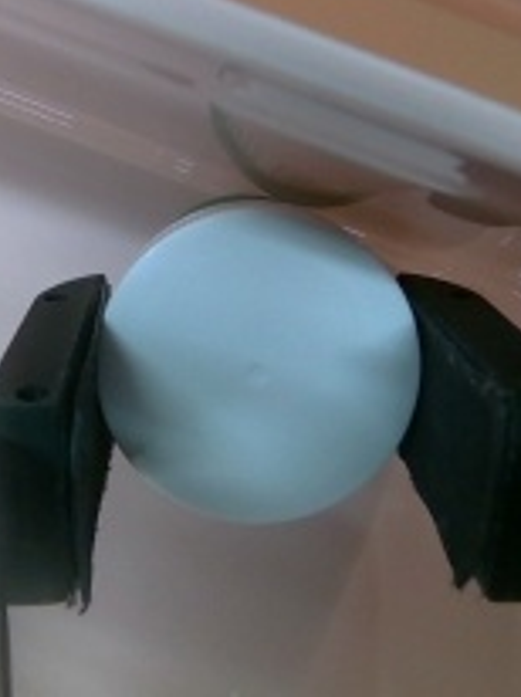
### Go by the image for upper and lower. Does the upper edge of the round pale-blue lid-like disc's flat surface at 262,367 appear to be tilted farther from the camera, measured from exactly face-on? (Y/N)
N

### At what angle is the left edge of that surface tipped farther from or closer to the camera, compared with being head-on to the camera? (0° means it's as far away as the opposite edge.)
4° closer to the camera

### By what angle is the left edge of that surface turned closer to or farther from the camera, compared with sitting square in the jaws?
2° farther from the camera

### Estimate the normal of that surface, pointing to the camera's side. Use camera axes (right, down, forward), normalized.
x=0.07, y=0.19, z=-0.98

